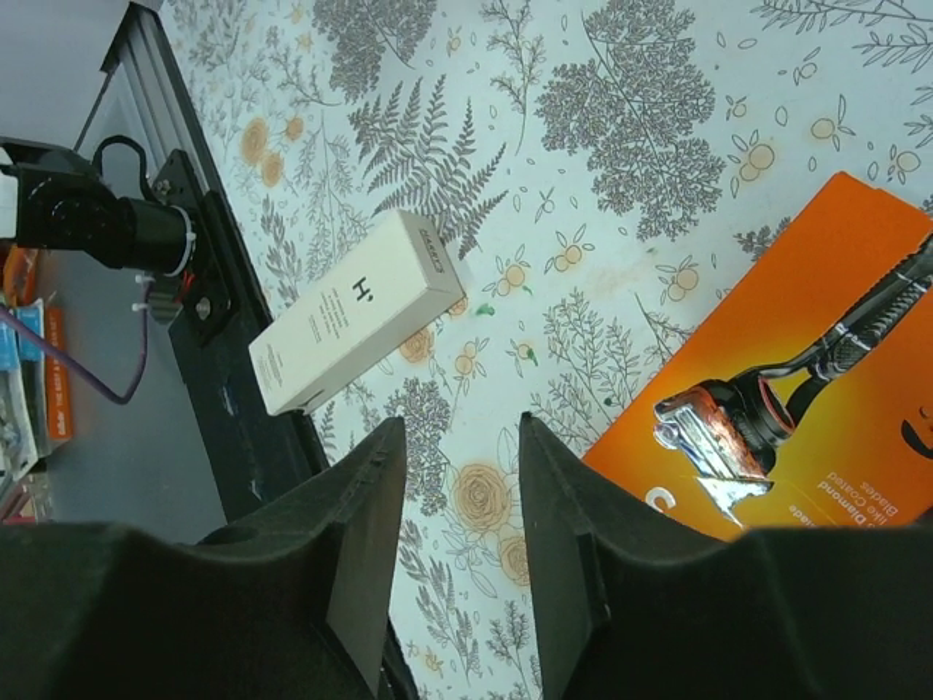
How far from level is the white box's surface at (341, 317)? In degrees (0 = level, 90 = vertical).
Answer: 1 degree
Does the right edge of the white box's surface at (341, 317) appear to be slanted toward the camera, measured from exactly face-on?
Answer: Yes
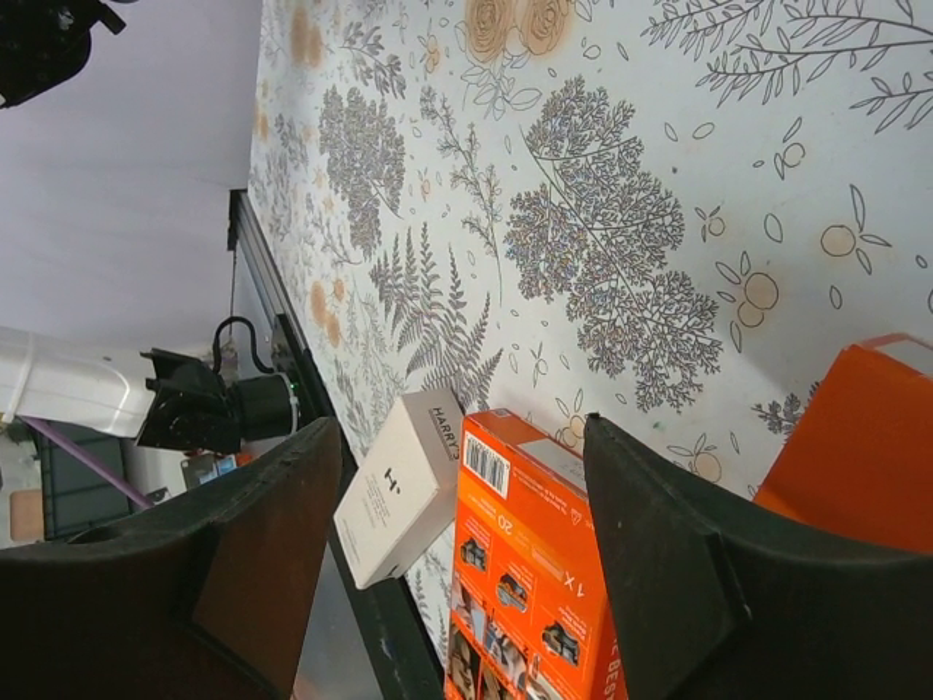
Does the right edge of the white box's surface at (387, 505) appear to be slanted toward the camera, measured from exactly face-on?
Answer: Yes
